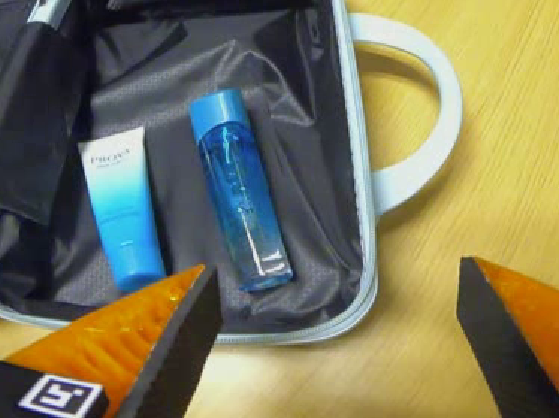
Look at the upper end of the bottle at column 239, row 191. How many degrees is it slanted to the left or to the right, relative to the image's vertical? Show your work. Ends: upper column 211, row 91; lower column 272, row 289
Result: left by 17°
